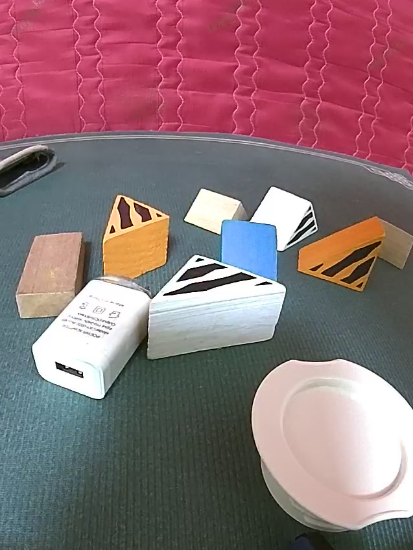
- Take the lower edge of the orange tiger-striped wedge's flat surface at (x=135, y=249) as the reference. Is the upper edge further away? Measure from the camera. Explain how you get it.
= Normal (right, down, forward): x=0.74, y=0.45, z=-0.51
Result: No
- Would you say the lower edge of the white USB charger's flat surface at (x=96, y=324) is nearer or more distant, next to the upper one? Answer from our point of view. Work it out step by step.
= Normal (right, down, forward): x=0.12, y=-0.79, z=-0.60
Result: Nearer
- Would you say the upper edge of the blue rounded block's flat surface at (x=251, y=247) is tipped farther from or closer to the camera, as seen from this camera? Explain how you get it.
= Normal (right, down, forward): x=0.08, y=-0.26, z=-0.96
Result: Farther
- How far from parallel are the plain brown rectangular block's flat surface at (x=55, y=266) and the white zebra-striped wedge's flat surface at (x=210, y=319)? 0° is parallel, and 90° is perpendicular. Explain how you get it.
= Normal (right, down, forward): x=0.11, y=-0.83, z=-0.54
Other normal: x=0.37, y=0.49, z=-0.79
Result: 87 degrees
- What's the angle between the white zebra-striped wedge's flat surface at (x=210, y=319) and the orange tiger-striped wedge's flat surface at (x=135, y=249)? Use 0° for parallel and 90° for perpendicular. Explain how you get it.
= Normal (right, down, forward): x=0.37, y=0.49, z=-0.79
Other normal: x=0.74, y=0.45, z=-0.51
Result: 27 degrees
